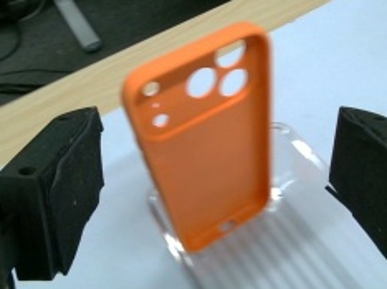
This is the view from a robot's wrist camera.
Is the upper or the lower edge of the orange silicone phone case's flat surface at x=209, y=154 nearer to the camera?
Upper.
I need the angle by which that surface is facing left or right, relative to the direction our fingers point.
Right by 30 degrees.
